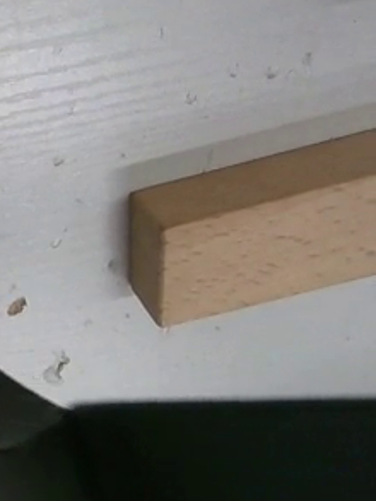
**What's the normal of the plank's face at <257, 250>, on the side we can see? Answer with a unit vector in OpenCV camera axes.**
(0.47, 0.56, -0.68)

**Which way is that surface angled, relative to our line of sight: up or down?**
down

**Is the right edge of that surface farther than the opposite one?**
yes

